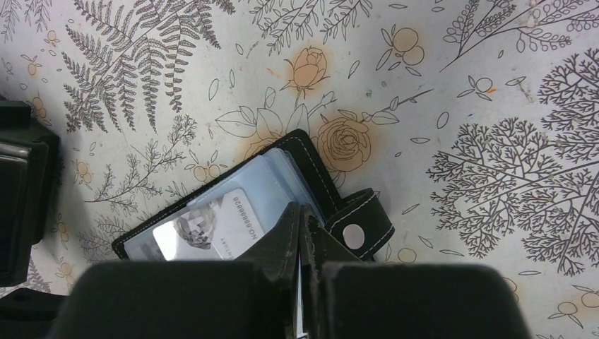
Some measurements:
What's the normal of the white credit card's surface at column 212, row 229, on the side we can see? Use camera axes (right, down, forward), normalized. x=-0.30, y=0.19, z=-0.94
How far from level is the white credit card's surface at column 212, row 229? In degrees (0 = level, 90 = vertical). 4 degrees
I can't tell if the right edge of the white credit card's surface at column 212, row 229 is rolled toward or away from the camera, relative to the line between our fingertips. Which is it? Toward the camera
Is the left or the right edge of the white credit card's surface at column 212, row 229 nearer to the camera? The right edge
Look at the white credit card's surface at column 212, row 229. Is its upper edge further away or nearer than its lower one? Nearer
